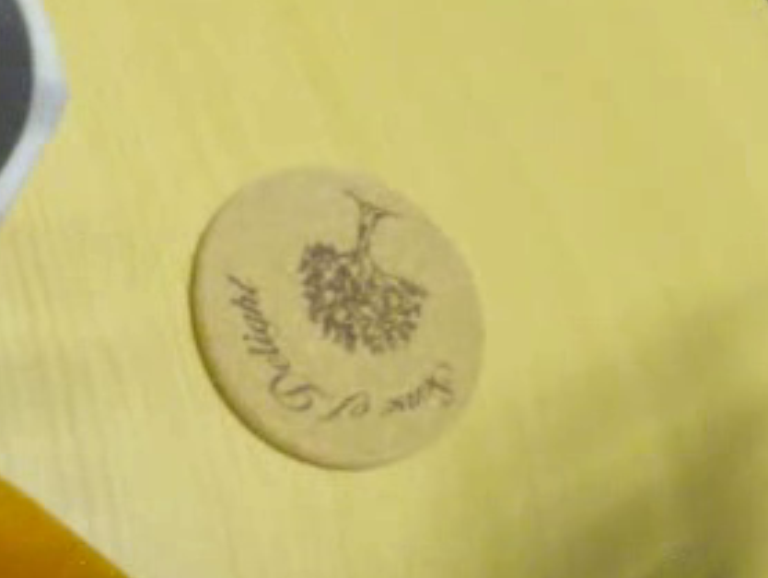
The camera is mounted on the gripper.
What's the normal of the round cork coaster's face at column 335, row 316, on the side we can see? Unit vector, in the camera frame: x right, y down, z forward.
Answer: x=0.59, y=-0.41, z=-0.69
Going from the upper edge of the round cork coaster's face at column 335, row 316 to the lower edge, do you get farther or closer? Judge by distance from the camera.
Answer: closer
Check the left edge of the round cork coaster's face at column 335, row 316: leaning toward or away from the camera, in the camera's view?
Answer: toward
